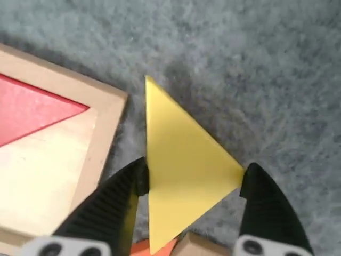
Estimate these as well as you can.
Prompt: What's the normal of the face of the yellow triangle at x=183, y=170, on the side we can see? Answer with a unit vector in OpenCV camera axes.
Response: x=-0.04, y=0.40, z=-0.92

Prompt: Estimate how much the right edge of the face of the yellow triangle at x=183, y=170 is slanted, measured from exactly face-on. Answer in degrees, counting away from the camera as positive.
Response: 0

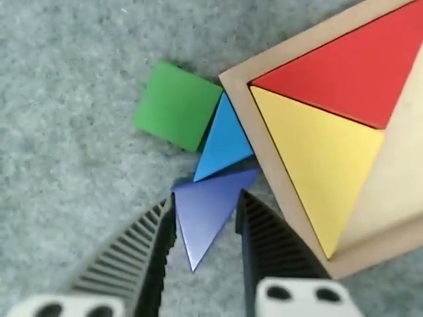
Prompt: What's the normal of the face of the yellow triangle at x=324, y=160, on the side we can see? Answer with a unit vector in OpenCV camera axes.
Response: x=-0.04, y=0.12, z=-0.99

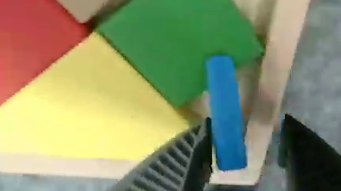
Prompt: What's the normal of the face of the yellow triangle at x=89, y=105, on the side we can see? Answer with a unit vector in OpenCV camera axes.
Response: x=-0.06, y=0.55, z=-0.83

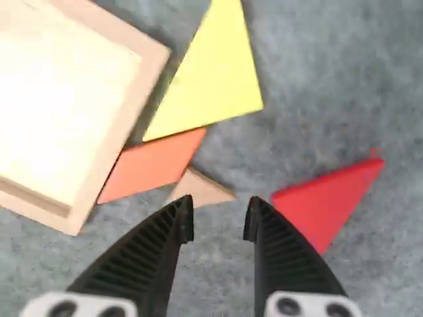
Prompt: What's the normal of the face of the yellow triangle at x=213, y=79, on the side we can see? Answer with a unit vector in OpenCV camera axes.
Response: x=0.02, y=0.32, z=-0.95

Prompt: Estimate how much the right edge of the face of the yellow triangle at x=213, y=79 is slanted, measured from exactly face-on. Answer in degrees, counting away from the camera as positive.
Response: 2

